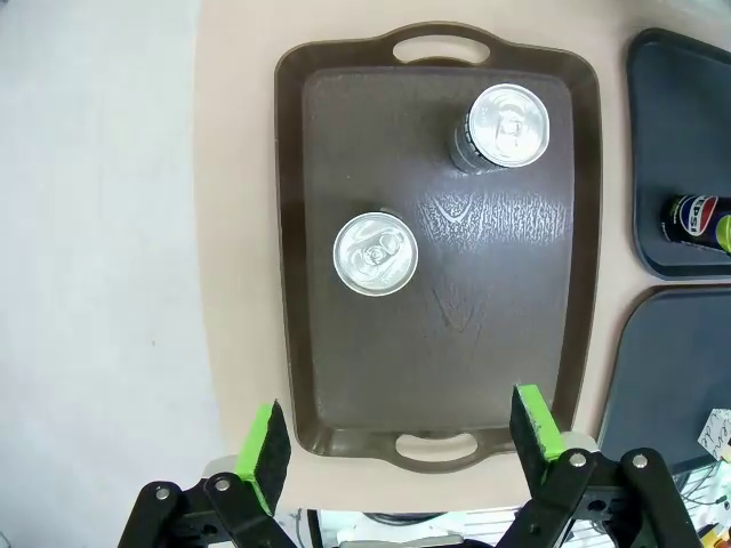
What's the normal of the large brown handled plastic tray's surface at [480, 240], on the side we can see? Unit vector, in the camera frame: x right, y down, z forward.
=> x=-0.06, y=0.22, z=-0.97
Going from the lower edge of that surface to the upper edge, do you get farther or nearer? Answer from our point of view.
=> nearer
